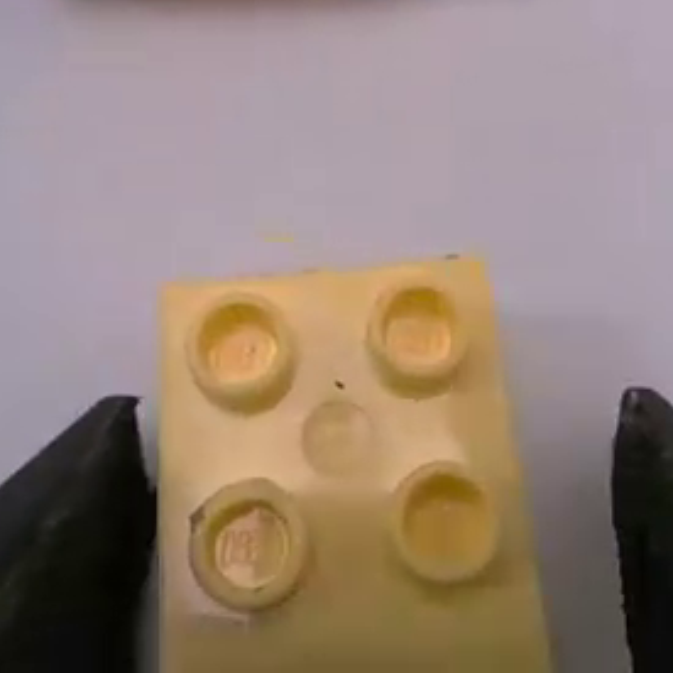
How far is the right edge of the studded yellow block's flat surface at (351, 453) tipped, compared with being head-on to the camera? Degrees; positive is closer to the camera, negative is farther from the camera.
-2
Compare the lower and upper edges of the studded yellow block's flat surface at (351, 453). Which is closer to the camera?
the lower edge
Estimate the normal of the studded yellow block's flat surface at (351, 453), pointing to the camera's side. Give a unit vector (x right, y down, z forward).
x=0.02, y=-0.27, z=-0.96
